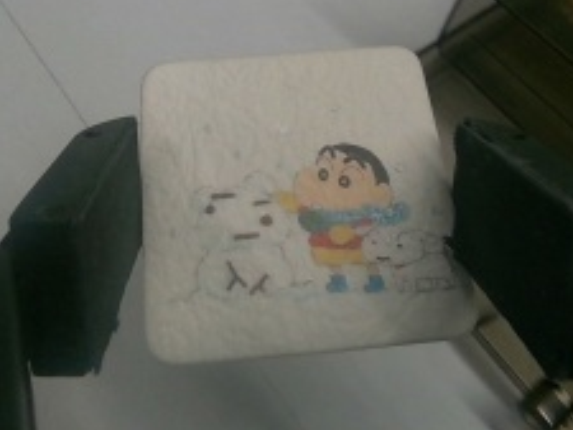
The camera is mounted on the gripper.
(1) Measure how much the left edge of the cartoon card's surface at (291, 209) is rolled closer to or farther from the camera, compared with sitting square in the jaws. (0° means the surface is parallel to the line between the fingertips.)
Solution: Farther by 1°.
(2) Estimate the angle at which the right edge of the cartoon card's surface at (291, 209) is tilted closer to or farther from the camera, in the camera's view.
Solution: Farther by 4°.
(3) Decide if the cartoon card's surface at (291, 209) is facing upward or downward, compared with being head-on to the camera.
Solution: Up.
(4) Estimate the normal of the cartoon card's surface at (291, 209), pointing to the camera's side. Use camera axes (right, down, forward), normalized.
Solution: [0.06, -0.24, -0.97]
